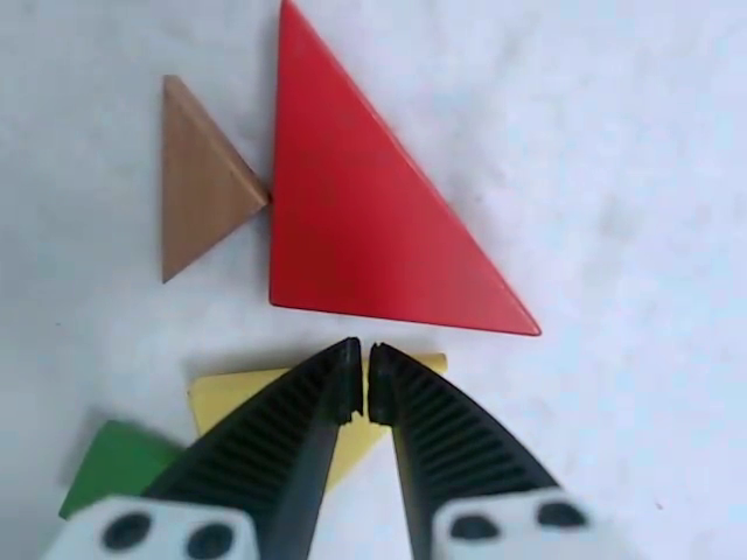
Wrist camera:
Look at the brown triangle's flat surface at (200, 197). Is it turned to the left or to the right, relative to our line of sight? Left.
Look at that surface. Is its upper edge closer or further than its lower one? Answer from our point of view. Closer.
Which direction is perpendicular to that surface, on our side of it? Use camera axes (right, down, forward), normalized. x=-0.13, y=0.34, z=-0.93
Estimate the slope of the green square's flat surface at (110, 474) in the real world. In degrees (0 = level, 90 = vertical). 4°.
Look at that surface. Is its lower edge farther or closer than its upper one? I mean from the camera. Farther.
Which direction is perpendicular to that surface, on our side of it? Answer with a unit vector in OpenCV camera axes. x=0.00, y=0.32, z=-0.95
